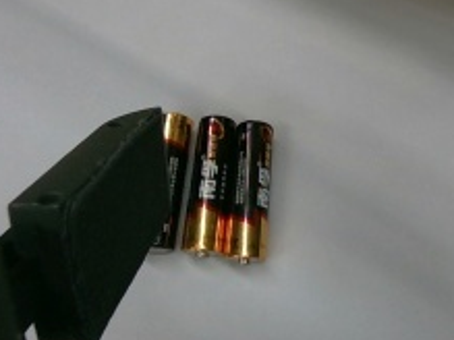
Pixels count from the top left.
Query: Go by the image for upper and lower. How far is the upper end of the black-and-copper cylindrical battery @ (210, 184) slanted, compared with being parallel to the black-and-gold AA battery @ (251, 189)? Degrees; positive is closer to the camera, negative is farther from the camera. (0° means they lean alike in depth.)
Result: -2
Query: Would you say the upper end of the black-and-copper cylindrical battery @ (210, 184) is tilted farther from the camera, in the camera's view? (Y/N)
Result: Y
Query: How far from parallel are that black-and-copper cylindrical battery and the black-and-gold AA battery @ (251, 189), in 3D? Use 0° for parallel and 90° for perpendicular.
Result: 2 degrees
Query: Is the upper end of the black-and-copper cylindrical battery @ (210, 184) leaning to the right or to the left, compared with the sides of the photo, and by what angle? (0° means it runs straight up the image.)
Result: 8 degrees to the right
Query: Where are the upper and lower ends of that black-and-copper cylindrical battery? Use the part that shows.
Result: (219, 116) and (200, 256)
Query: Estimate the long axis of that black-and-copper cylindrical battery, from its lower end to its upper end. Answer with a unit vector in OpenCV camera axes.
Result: [0.10, -0.95, 0.29]
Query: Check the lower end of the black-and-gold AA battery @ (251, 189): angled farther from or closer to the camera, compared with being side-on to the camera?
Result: Closer to the camera
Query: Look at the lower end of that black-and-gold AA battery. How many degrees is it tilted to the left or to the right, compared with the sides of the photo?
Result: 7 degrees to the left
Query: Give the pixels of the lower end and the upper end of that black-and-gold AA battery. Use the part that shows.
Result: (243, 262) and (260, 121)
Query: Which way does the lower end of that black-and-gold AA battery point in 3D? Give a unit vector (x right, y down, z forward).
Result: [-0.13, 0.96, -0.26]
